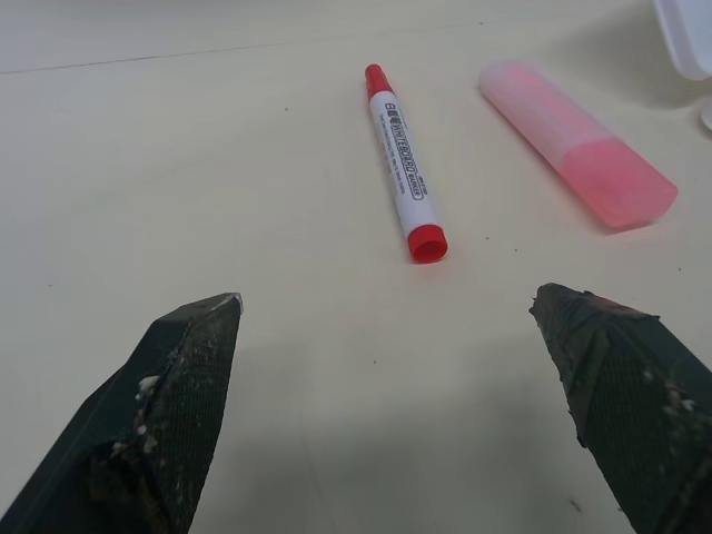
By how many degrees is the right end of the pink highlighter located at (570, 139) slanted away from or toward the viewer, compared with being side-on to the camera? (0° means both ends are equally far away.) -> toward the viewer by 40°
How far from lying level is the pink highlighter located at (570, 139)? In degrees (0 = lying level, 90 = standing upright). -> 0°
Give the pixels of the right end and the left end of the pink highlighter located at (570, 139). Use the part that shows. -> (656, 219) and (488, 63)
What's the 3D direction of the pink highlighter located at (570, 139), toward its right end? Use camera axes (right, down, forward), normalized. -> x=0.28, y=0.73, z=-0.63
